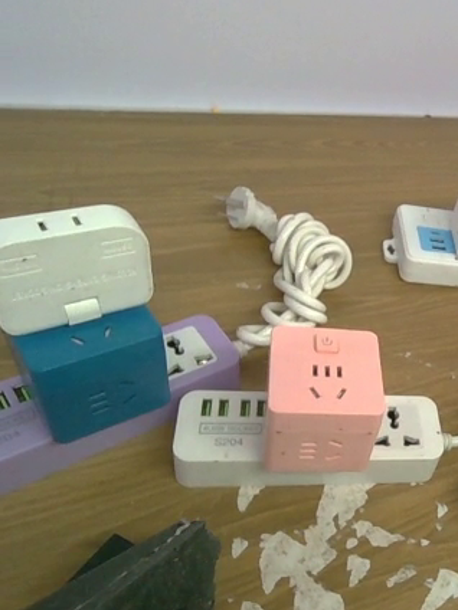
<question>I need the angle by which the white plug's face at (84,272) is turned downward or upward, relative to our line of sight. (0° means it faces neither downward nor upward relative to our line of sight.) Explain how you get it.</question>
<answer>Normal (right, down, forward): x=0.42, y=0.65, z=-0.63
Result: 40° down.</answer>
